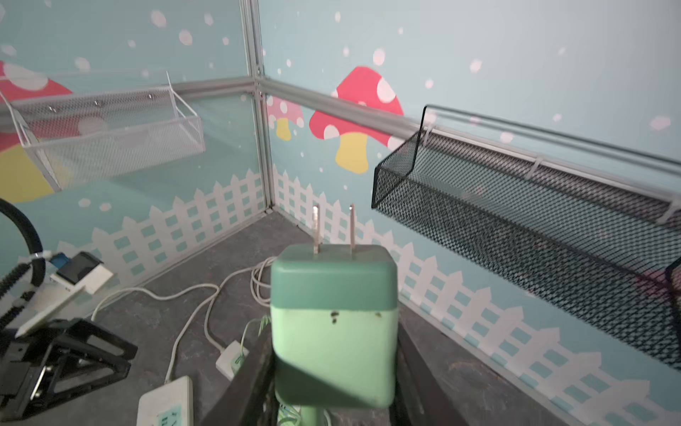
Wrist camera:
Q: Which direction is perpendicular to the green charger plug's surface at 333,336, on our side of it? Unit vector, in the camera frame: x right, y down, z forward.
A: (-0.04, 0.09, -1.00)
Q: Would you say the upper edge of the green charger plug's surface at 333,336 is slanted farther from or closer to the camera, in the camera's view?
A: closer
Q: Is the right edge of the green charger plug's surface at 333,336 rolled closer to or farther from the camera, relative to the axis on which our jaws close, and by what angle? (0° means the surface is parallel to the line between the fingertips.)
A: closer by 4 degrees
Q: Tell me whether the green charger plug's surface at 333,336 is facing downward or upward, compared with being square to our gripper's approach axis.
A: up
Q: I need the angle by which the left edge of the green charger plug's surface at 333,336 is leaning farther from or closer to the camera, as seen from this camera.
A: farther by 4 degrees
